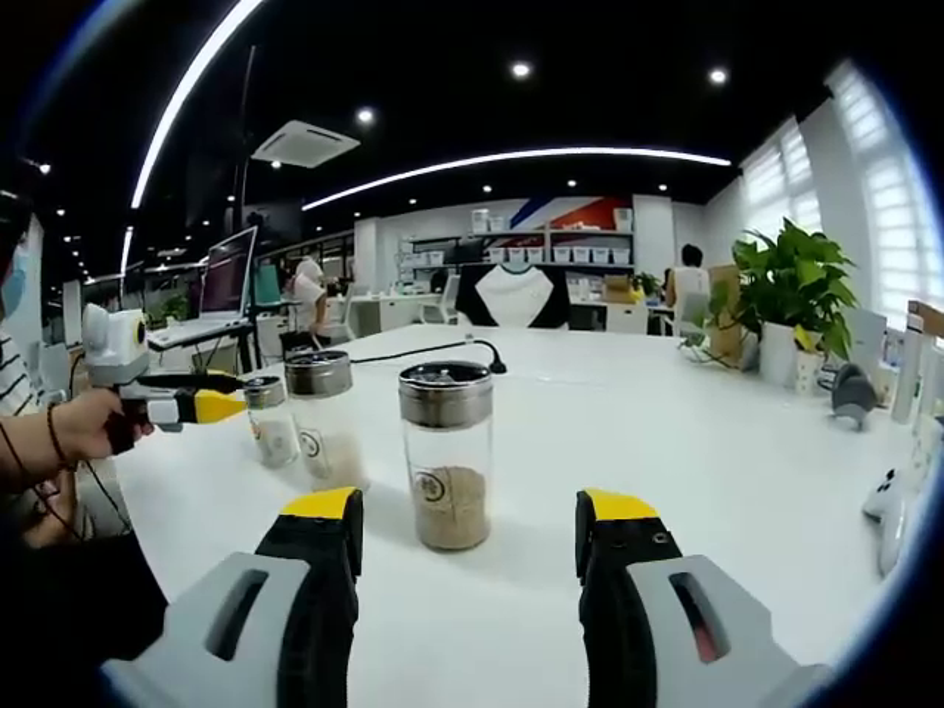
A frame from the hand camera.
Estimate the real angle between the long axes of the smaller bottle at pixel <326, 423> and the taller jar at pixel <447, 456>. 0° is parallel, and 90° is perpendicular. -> 3 degrees.
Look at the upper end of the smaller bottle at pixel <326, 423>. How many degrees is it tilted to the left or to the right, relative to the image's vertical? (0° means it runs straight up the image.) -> Left by 13 degrees.
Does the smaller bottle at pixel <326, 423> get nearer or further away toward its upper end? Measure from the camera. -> Nearer.
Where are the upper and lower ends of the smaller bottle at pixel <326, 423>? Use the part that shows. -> <313, 351> and <345, 495>
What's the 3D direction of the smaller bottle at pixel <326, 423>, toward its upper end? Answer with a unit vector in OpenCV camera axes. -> [-0.06, -0.98, -0.21]
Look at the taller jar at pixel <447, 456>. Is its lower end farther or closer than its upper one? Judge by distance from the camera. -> Farther.
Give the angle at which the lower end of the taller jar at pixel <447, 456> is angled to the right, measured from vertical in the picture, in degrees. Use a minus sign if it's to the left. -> 3
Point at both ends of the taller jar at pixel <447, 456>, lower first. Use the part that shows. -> <452, 549> and <444, 361>
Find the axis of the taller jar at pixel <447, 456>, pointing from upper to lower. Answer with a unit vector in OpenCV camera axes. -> [0.01, 0.98, 0.20]
